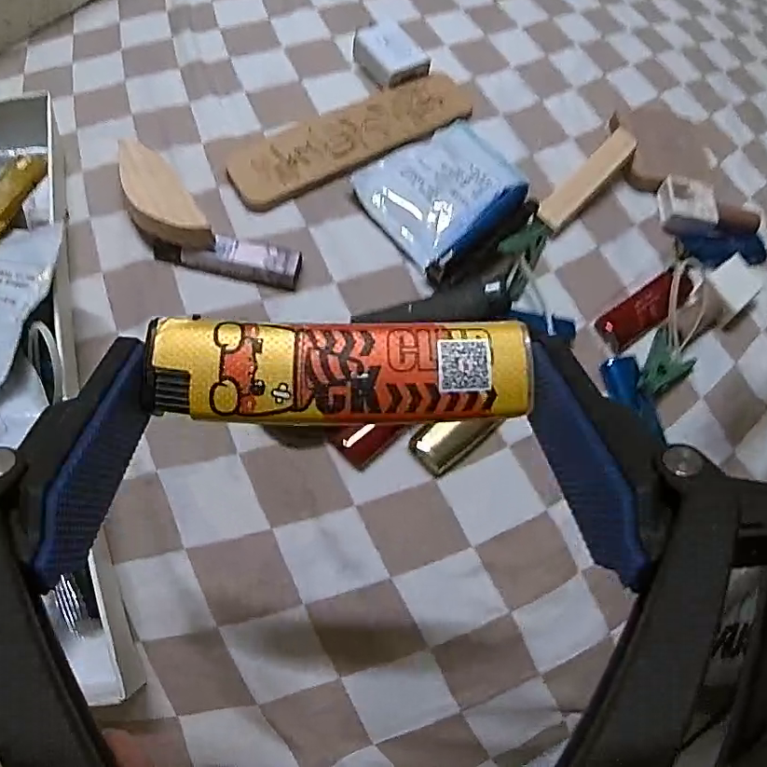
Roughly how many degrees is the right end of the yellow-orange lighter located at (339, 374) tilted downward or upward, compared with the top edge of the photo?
0 degrees

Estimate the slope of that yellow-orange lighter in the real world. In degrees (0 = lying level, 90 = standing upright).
3 degrees

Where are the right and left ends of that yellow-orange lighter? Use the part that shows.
(532, 367) and (146, 367)

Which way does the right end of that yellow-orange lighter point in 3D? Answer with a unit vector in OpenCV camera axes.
x=0.99, y=-0.01, z=0.11

